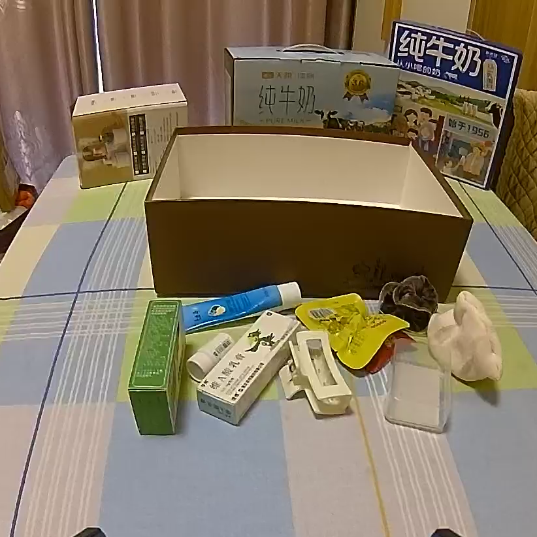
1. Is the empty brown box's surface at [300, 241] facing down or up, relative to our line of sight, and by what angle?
Down by 32°
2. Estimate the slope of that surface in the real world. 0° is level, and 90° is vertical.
90°
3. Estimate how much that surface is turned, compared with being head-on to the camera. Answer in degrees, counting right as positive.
5
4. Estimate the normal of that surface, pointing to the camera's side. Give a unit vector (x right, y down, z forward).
x=0.02, y=0.57, z=-0.82
